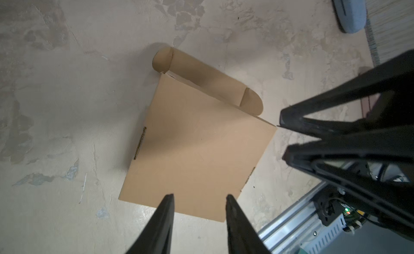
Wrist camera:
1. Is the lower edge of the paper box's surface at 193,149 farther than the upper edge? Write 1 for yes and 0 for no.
1
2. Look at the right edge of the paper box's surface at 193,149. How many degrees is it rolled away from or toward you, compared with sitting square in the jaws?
8° away from me.
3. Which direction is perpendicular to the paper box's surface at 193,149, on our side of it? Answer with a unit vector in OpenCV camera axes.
[0.21, 0.34, -0.92]
